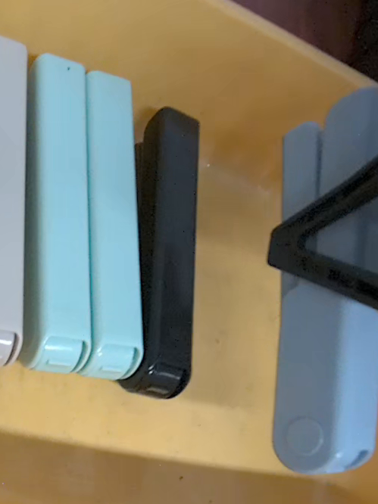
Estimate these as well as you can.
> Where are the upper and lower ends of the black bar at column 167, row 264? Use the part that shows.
column 166, row 108 and column 168, row 399
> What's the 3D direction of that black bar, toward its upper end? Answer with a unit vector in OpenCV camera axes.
x=-0.07, y=-0.87, z=0.48
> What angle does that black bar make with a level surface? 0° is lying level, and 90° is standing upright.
1°
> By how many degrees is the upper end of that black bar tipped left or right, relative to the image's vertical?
0°
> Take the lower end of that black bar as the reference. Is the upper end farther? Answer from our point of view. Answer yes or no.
yes
